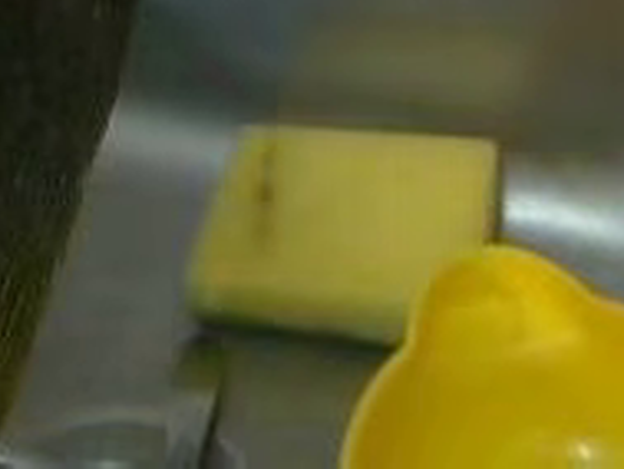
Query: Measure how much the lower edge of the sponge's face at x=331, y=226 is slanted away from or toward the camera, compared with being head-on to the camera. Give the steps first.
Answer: Normal (right, down, forward): [-0.18, -0.59, -0.79]
Result: 37° toward the camera
